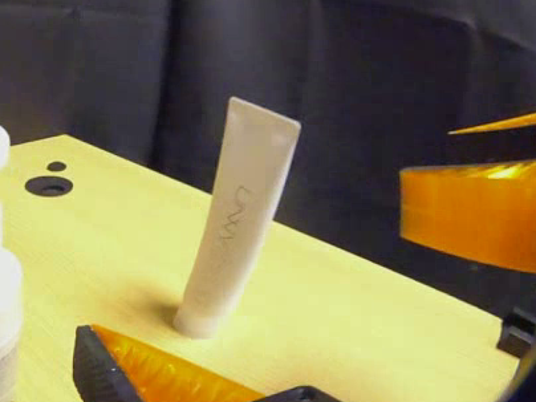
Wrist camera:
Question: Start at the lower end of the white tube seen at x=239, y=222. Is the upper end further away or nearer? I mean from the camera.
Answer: Nearer

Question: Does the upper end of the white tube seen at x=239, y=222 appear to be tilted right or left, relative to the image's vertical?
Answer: Right

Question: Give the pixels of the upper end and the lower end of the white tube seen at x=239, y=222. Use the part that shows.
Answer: x=263, y=101 and x=194, y=339

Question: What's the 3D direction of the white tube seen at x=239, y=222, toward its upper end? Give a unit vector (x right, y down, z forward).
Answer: [0.22, -0.90, -0.37]

